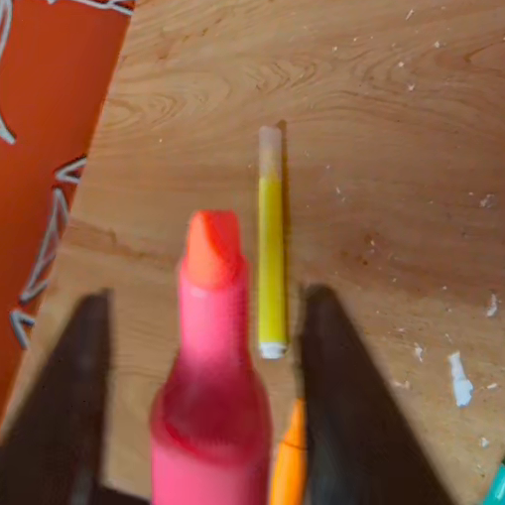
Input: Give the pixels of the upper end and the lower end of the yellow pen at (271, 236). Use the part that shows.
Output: (270, 126) and (273, 359)
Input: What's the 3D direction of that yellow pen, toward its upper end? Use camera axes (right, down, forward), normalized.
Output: [0.02, -0.94, 0.35]
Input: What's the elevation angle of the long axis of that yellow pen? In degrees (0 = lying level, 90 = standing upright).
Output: 0°.
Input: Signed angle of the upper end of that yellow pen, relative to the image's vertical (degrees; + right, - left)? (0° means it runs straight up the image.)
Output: -1
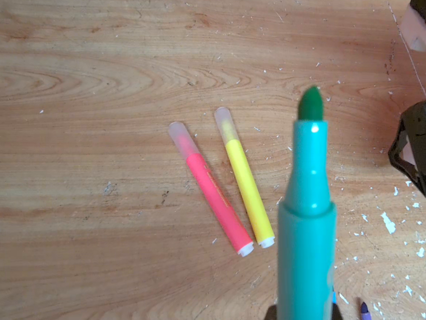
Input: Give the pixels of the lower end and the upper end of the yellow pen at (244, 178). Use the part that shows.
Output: (269, 246) and (219, 107)
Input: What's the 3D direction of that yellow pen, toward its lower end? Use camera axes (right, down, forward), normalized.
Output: [0.28, 0.86, -0.43]
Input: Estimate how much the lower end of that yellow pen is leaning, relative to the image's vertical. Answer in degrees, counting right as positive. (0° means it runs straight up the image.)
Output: 20
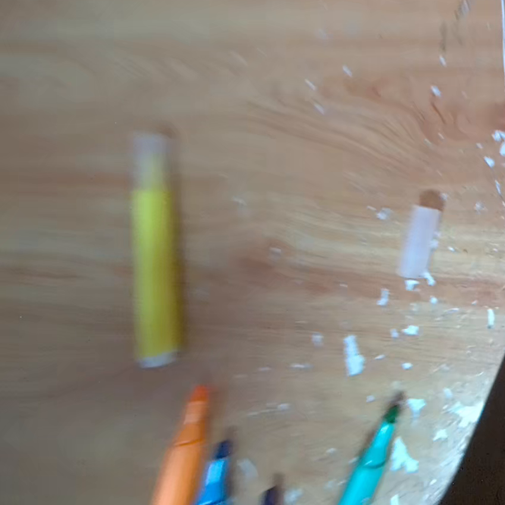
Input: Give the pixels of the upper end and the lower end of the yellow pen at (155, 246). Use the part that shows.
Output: (149, 133) and (161, 366)
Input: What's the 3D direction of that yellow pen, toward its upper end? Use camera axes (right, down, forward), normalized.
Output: [-0.16, -0.97, 0.16]
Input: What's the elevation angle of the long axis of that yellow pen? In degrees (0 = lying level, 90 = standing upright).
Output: 0°.
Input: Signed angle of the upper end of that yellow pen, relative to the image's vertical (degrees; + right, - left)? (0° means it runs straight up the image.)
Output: -3
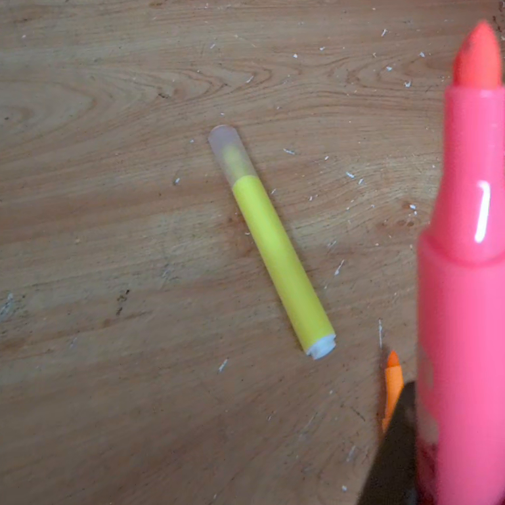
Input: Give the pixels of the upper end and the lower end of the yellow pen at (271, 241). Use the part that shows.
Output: (217, 126) and (326, 354)
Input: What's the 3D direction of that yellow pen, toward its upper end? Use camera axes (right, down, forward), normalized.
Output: [-0.40, -0.82, 0.40]
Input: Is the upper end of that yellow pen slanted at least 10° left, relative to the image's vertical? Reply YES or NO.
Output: YES
